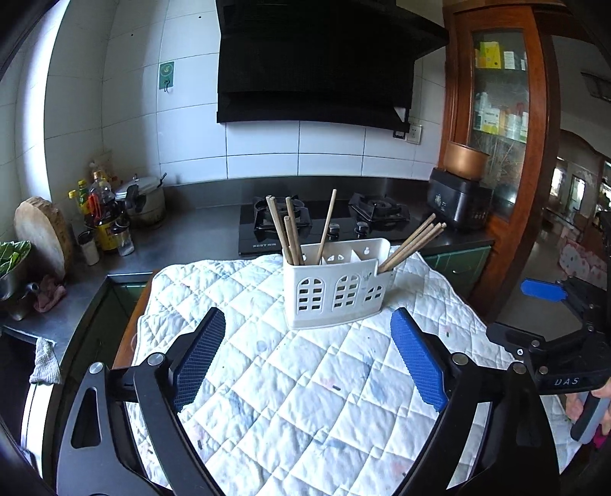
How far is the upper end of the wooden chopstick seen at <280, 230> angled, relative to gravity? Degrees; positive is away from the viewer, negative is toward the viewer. -2
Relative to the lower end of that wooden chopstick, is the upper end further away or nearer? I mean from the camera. nearer
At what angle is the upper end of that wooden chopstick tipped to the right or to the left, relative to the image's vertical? left by 18 deg
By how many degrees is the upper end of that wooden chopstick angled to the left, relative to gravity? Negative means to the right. 15
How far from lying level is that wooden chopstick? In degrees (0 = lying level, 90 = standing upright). 75 deg
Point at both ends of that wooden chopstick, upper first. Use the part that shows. <268, 195> and <291, 265>
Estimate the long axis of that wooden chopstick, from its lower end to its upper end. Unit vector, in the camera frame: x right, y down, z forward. x=-0.23, y=-0.81, z=-0.54
